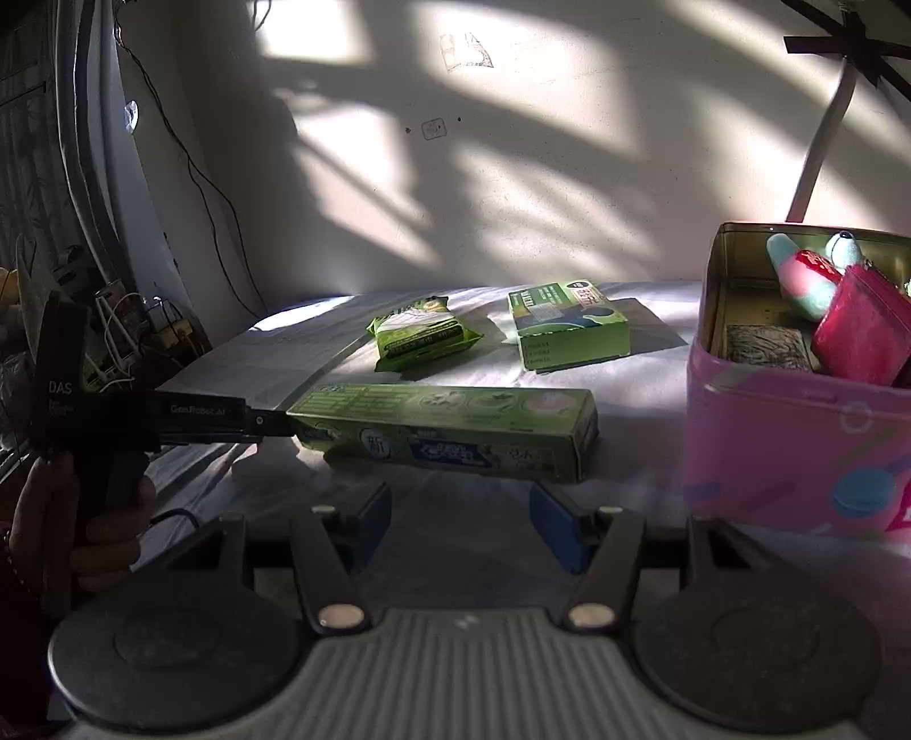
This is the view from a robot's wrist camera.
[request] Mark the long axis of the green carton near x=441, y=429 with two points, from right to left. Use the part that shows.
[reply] x=595, y=446 and x=288, y=408
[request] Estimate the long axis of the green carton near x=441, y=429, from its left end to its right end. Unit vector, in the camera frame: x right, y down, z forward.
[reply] (0.86, 0.03, -0.51)
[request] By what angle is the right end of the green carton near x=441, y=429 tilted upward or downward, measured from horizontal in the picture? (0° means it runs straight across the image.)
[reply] 7 degrees down
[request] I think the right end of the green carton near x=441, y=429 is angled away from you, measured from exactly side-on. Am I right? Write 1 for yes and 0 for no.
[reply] 0
